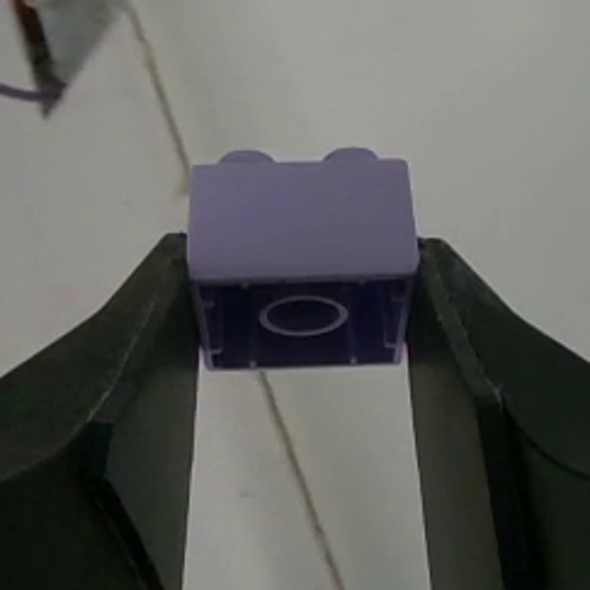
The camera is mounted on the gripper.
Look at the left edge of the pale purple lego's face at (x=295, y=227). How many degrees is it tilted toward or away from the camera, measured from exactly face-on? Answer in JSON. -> {"direction": "away", "degrees": 2}
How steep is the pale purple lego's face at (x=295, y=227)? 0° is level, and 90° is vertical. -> 58 degrees
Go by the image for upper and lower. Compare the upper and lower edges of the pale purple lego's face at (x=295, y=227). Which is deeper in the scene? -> the upper edge
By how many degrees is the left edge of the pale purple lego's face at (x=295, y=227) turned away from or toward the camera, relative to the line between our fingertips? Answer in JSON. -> {"direction": "away", "degrees": 1}
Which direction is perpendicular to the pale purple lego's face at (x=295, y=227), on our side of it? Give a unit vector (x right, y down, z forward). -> x=-0.03, y=-0.46, z=-0.89
